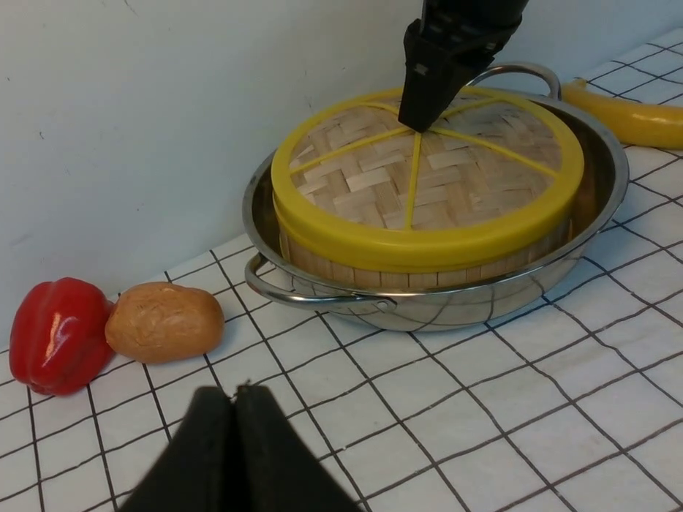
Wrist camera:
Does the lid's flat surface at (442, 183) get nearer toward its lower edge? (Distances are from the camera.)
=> yes
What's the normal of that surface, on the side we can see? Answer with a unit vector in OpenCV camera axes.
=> (-0.09, -0.70, -0.71)
